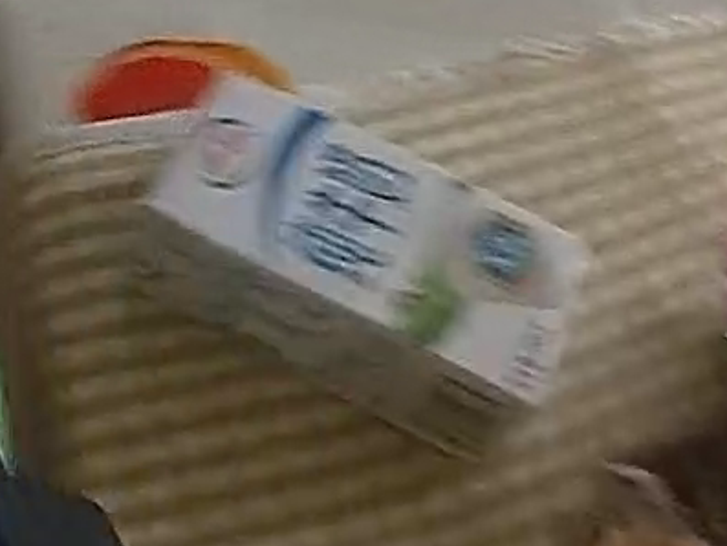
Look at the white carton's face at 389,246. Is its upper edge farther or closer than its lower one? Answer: farther
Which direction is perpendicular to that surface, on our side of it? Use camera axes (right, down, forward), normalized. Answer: x=0.27, y=-0.49, z=-0.83
